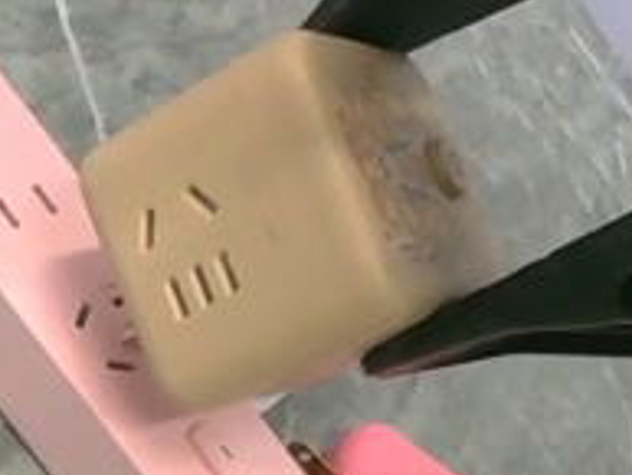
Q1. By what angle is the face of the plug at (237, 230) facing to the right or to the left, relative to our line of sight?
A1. Left by 32 degrees

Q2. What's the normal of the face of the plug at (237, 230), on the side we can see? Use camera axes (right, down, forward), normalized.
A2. [-0.48, 0.03, -0.88]

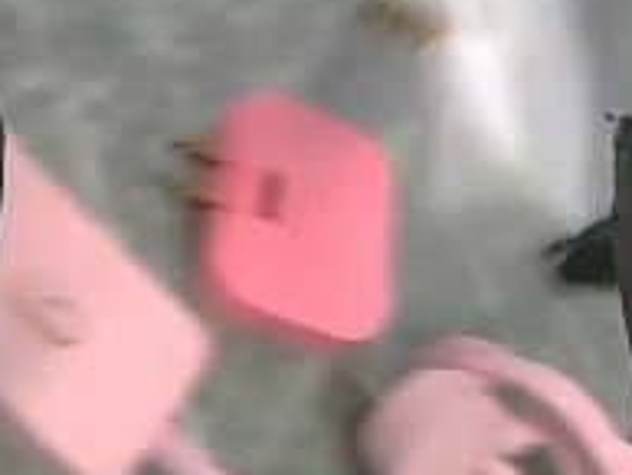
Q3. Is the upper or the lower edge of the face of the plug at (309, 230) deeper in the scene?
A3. Upper

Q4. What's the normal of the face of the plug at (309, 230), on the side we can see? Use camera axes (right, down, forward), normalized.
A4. [0.59, -0.29, -0.75]

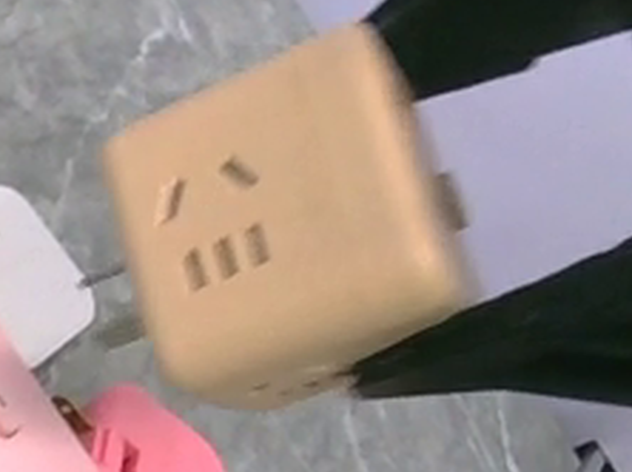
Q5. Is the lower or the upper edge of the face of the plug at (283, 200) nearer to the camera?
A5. Lower

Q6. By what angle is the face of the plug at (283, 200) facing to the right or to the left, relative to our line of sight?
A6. Left by 18 degrees

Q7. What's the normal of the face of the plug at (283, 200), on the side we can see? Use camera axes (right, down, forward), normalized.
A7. [-0.28, -0.22, -0.93]

